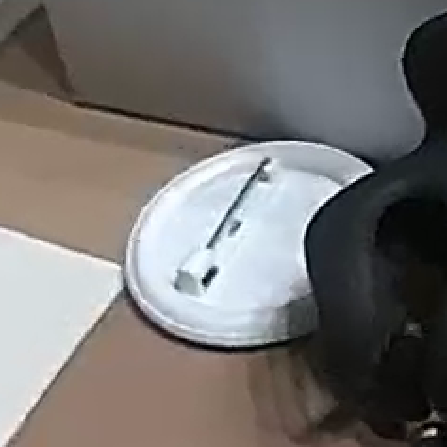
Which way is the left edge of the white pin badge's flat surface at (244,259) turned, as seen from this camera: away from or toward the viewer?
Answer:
away from the viewer
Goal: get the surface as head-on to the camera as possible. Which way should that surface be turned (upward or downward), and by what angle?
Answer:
turn it downward by 43 deg
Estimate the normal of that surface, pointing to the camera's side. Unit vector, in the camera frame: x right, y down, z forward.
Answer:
(-0.23, -0.69, -0.69)
